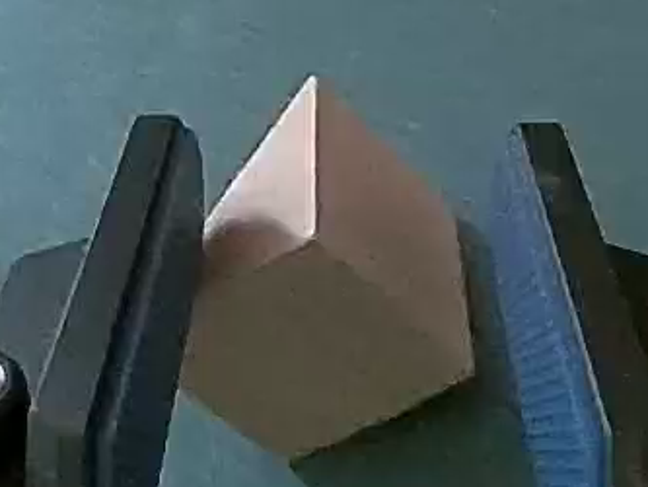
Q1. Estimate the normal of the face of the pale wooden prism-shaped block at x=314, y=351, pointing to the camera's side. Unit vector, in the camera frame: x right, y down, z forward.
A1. [0.09, 0.67, -0.74]

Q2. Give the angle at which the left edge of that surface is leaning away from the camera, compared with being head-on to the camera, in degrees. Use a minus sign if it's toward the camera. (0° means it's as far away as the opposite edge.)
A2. -7

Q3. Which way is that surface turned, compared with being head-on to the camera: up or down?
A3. down

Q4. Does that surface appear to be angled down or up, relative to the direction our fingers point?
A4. down

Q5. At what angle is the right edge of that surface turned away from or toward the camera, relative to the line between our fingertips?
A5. 5 deg away

